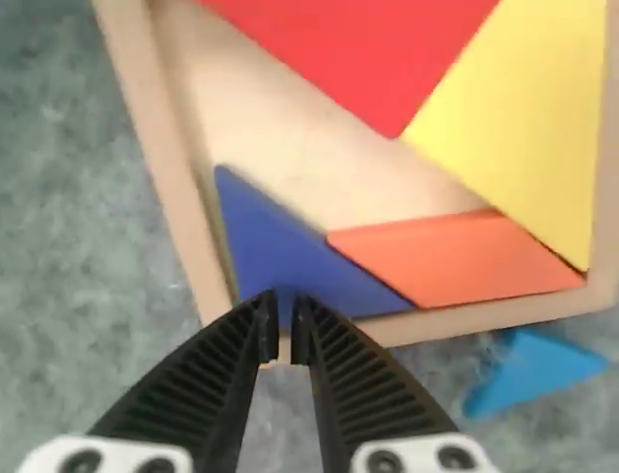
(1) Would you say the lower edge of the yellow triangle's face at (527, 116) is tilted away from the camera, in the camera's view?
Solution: Yep.
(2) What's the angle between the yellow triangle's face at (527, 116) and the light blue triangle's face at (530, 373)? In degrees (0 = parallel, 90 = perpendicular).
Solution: 7°.
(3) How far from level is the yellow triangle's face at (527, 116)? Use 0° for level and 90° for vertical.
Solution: 2°.
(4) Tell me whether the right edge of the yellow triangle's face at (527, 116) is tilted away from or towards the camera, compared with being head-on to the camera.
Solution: Away.
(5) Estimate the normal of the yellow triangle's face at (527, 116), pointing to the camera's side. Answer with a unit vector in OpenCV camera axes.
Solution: [0.10, 0.40, -0.91]
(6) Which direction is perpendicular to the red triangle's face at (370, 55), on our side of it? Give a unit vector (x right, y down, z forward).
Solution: [0.06, 0.40, -0.91]
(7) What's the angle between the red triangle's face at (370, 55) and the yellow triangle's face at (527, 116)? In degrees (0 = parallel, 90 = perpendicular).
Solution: 2°.
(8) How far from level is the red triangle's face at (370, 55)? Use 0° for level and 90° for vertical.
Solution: 0°.
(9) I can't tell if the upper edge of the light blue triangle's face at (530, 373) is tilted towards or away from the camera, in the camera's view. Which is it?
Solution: Towards.
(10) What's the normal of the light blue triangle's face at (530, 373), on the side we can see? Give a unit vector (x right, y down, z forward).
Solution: [0.00, 0.33, -0.94]
